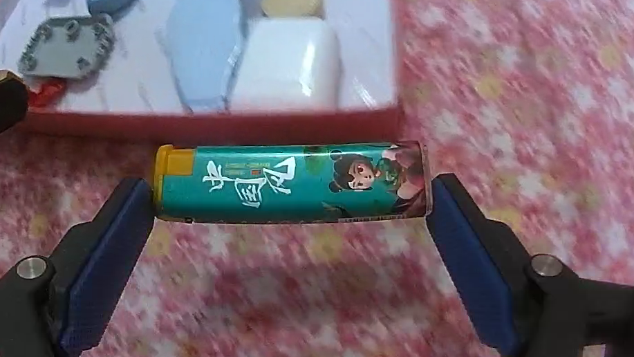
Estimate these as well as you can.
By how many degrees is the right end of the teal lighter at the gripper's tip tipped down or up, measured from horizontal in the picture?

0 degrees

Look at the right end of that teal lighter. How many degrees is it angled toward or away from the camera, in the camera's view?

5 degrees toward the camera

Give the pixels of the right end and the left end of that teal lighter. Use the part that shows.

(429, 181) and (152, 182)

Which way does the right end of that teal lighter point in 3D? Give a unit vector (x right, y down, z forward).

x=1.00, y=-0.01, z=-0.02

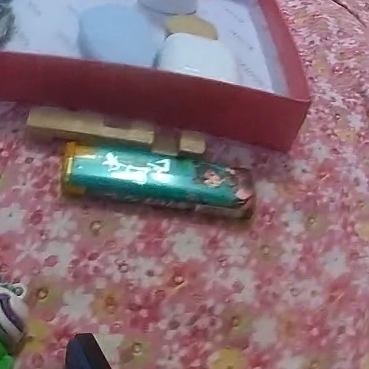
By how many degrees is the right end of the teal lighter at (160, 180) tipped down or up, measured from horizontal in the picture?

9 degrees down

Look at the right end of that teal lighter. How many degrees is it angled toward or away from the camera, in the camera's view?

7 degrees away from the camera

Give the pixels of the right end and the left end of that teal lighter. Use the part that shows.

(256, 197) and (62, 166)

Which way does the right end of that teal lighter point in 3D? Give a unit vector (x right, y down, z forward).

x=0.97, y=0.14, z=0.18

